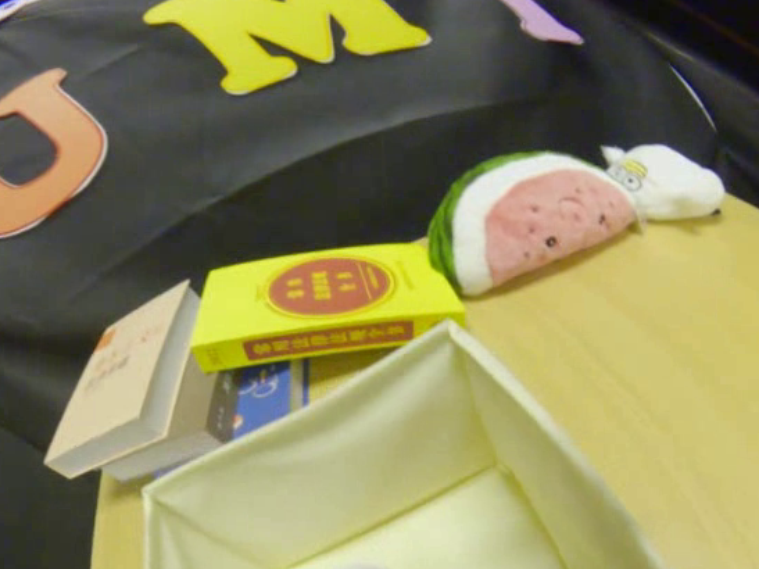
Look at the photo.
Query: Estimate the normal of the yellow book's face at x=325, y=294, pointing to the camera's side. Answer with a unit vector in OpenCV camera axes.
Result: x=-0.02, y=-0.82, z=-0.58
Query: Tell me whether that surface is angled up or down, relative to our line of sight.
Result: up
